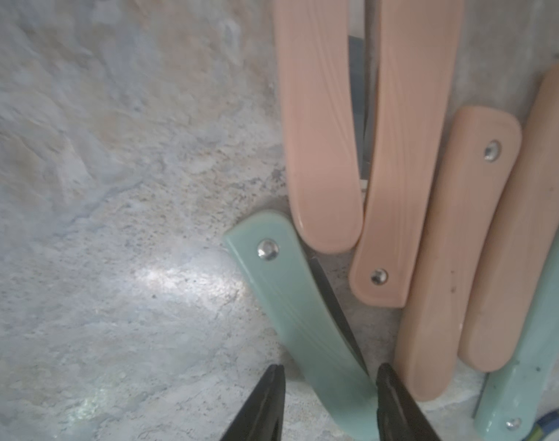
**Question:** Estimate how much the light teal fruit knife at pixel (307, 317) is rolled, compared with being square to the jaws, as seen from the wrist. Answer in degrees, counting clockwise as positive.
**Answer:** -27

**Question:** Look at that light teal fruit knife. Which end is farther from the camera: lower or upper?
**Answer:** the lower end

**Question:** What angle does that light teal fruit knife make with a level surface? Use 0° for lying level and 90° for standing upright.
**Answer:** 3 deg

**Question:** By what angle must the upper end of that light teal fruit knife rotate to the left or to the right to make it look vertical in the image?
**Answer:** turn it 29 deg to the right

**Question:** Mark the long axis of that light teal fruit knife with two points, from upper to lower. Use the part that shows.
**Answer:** (251, 215) and (374, 440)

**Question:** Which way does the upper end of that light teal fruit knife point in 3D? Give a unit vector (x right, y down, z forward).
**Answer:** x=-0.48, y=-0.87, z=-0.09

